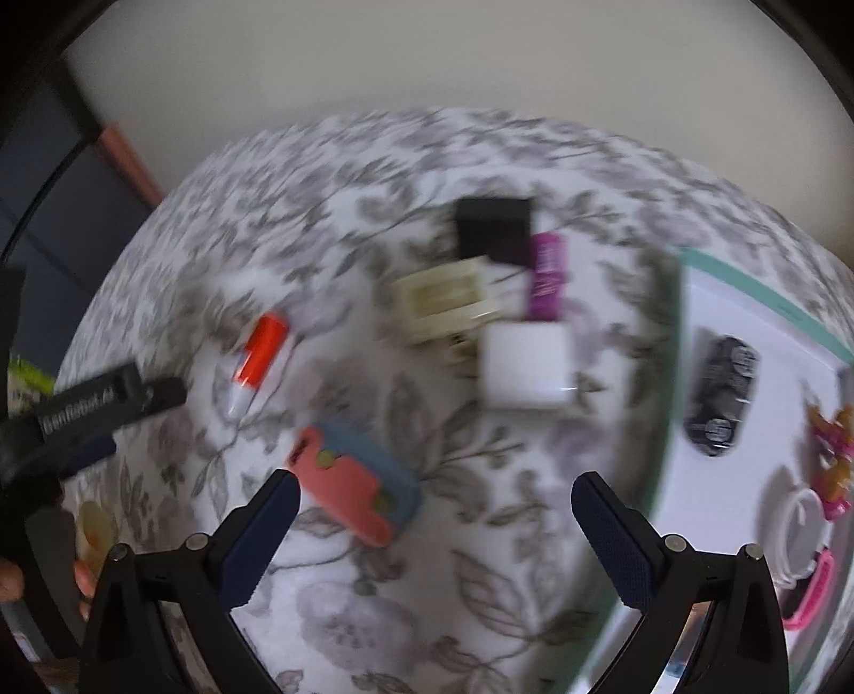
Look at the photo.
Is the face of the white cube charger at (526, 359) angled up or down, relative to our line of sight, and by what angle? 24° up
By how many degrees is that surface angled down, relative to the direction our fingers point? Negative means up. -36
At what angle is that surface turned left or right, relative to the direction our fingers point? 14° left
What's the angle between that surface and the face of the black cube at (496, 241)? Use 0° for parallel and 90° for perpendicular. 85°
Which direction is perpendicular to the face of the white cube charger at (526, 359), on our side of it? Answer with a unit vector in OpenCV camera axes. (-0.22, -0.43, -0.88)
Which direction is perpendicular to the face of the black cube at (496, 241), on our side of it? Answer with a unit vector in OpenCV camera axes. (-0.33, 0.84, -0.43)
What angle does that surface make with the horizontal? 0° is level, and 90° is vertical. 87°
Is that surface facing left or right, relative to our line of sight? left
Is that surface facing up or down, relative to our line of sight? down
